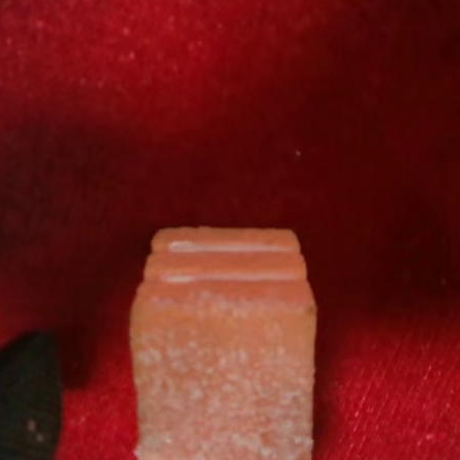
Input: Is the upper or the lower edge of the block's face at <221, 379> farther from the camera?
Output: lower
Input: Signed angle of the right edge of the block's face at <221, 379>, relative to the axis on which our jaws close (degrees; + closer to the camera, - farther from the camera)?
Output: 3
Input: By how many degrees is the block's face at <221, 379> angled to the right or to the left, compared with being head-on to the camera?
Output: 7 degrees left
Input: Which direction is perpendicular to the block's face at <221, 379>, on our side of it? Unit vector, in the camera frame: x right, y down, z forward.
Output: [-0.10, 0.34, -0.94]
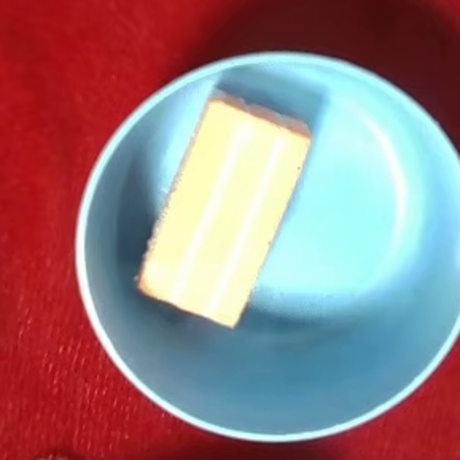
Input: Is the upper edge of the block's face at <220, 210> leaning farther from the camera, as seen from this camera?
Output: no
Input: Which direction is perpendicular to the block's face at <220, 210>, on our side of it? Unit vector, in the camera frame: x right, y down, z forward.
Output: [0.00, 0.27, -0.96]
